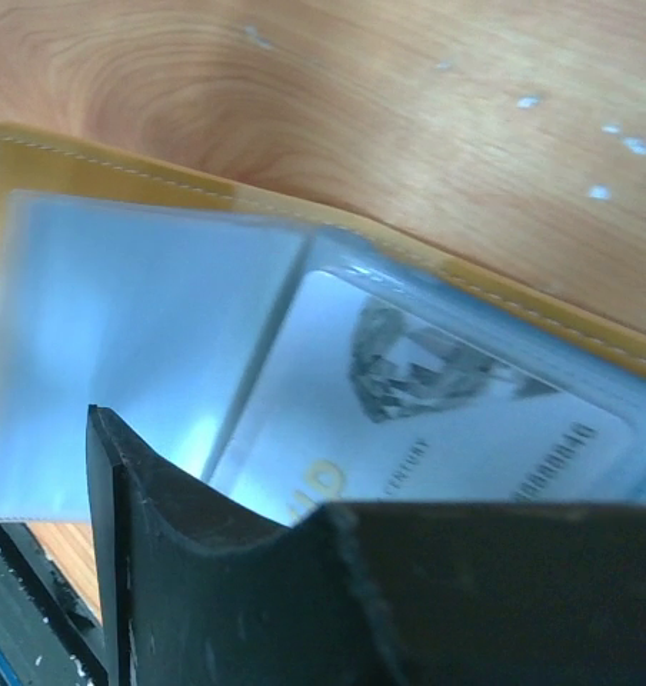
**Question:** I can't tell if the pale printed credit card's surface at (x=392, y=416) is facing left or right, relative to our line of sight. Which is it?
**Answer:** left

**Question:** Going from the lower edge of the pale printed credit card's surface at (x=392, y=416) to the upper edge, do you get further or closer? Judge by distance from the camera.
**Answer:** closer

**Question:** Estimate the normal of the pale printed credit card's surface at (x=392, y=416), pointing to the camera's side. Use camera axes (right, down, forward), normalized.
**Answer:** [-0.44, 0.28, -0.85]

